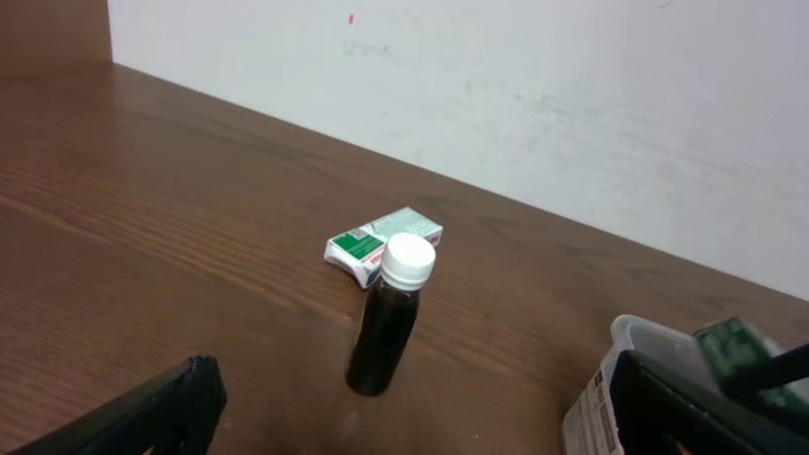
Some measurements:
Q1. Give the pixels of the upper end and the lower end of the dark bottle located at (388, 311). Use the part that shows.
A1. (413, 234) and (362, 394)

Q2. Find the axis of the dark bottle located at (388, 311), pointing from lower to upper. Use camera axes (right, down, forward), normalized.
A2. [0.27, -0.88, -0.40]

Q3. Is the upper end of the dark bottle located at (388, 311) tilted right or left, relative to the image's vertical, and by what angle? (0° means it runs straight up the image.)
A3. Right by 18°.

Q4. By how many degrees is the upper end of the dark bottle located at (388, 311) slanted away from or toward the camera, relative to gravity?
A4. Away by 7°.

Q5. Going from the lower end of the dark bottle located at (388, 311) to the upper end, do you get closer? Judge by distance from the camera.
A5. Yes.

